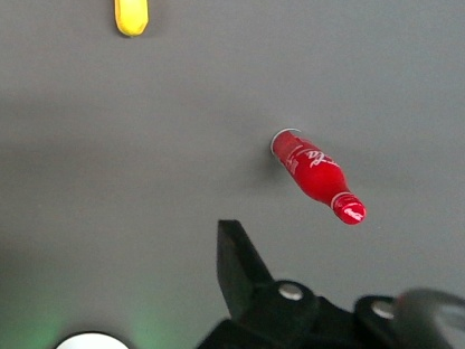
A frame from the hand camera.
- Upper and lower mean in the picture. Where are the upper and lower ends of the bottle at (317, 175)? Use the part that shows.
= (278, 133) and (361, 221)
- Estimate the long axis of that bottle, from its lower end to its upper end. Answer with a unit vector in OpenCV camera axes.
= x=-0.26, y=-0.49, z=0.83
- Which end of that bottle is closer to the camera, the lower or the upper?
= lower
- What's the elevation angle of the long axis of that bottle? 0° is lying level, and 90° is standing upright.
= 86°
